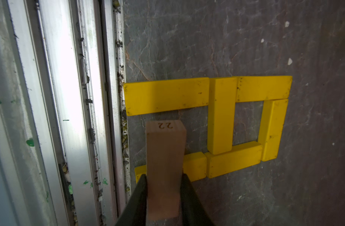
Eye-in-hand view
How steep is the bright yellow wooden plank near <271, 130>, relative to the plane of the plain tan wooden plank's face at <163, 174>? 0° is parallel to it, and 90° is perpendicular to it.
4 deg.
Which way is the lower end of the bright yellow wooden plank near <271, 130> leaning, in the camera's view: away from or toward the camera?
Away.
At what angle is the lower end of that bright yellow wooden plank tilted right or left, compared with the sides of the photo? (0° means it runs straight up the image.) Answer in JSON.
{"direction": "left", "degrees": 6}
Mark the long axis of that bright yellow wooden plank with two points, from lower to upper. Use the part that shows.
<267, 162> and <274, 98>
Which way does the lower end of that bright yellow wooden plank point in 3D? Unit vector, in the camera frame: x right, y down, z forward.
x=0.07, y=0.96, z=0.26
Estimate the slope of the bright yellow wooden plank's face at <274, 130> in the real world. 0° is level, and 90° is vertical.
1 deg.
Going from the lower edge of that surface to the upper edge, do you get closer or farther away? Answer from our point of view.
Closer.
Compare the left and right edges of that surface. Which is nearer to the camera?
Left.
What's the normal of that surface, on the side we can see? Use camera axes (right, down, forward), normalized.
x=0.34, y=0.24, z=-0.91
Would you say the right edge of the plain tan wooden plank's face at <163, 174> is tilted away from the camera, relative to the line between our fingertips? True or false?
True.
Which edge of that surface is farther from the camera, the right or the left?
Right.
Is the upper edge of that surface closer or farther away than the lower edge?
Closer.
